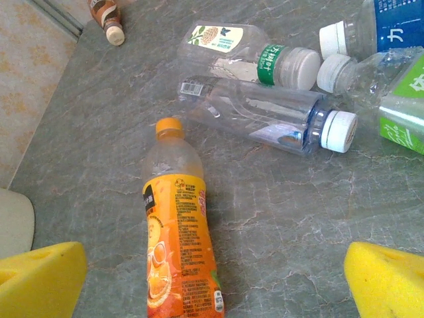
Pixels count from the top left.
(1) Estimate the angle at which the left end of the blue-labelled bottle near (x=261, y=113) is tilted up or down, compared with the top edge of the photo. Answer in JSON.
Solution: {"direction": "up", "degrees": 14}
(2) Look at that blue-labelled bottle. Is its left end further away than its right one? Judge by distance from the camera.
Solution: Yes
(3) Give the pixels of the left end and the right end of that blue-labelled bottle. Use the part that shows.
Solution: (x=177, y=92) and (x=353, y=137)
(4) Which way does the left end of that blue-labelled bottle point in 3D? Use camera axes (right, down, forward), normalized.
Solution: [-0.80, -0.32, 0.51]
